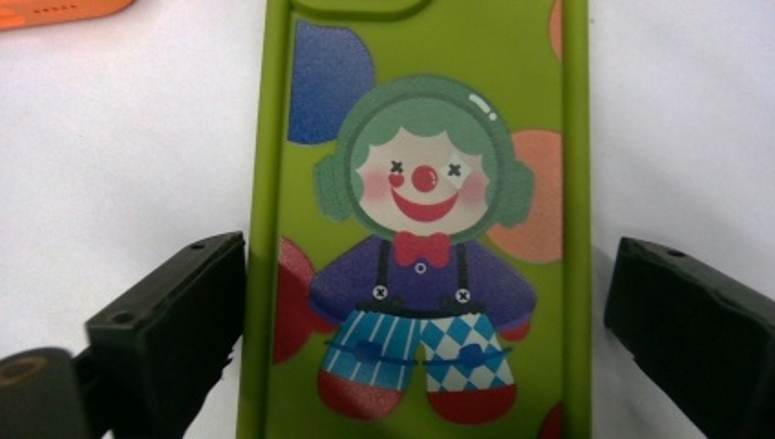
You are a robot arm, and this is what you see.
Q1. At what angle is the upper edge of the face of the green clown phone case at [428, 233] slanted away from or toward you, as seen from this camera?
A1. away from me by 3°

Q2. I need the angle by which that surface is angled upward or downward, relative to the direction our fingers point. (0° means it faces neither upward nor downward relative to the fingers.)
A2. upward by 23°

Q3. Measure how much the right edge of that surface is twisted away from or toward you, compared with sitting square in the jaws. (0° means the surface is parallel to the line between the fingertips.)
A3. toward me by 2°

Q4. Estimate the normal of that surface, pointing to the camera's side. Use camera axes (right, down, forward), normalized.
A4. x=-0.03, y=-0.09, z=-1.00

